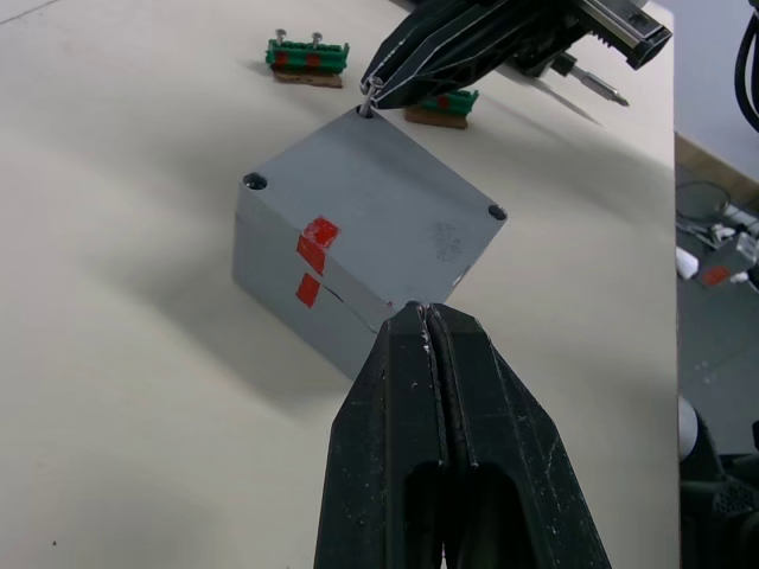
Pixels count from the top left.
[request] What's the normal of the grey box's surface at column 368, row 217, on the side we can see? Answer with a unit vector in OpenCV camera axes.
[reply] [0.32, -0.51, -0.79]
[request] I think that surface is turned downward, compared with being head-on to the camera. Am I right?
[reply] no
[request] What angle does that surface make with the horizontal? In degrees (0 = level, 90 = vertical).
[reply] 1 deg
